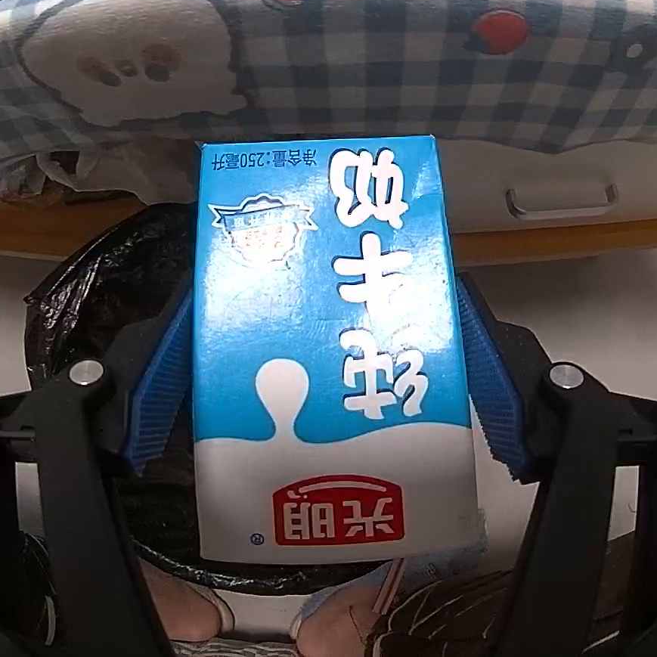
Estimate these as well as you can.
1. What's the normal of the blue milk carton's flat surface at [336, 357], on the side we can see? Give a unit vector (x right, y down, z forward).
(0.00, -0.14, -0.99)
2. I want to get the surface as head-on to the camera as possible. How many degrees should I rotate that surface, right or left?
Turn it 1 deg left.
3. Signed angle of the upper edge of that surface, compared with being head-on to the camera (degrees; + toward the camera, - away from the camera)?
-5
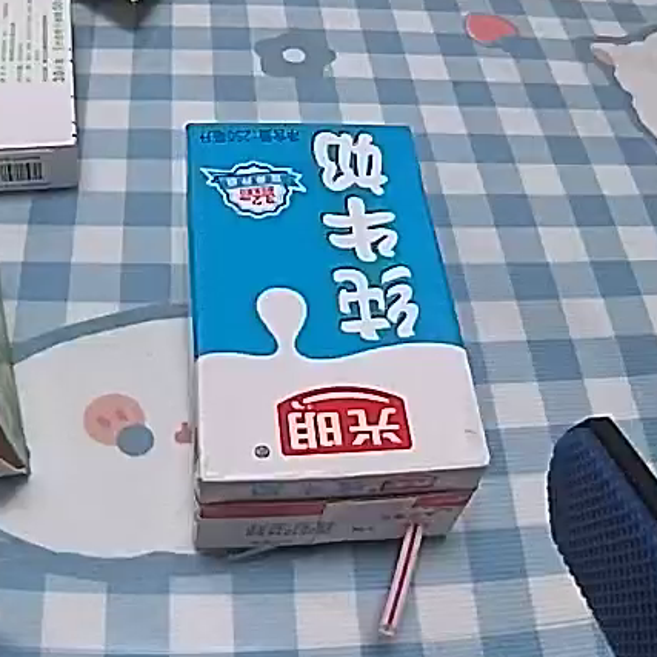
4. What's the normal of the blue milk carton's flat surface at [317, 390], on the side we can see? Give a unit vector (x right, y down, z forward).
(0.13, -0.58, -0.81)
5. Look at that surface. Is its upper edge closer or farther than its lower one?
Farther.
